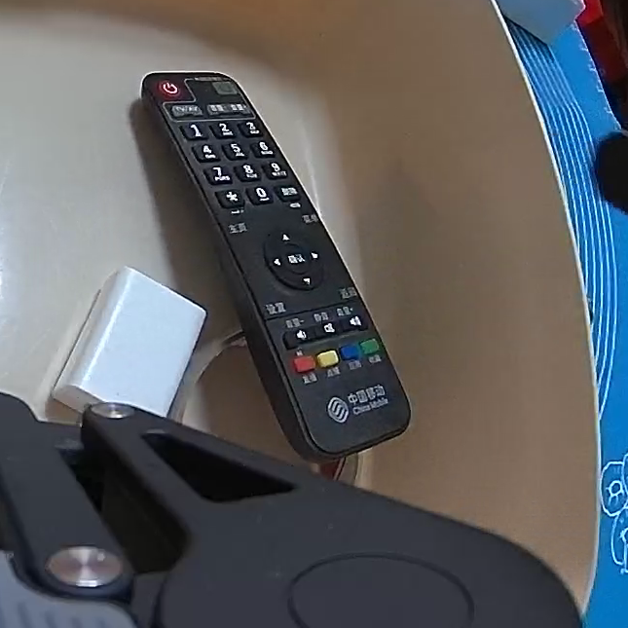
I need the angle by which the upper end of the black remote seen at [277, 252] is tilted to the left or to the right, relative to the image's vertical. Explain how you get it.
Ends: upper [182, 56]; lower [353, 456]
Result: To the left by 23°.
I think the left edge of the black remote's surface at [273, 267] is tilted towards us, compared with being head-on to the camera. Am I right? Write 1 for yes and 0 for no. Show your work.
Normal (right, down, forward): x=0.47, y=-0.49, z=-0.73
Result: 1
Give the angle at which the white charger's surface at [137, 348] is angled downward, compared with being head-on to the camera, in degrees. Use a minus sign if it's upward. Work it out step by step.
Normal (right, down, forward): x=0.60, y=-0.30, z=-0.74
Result: -16
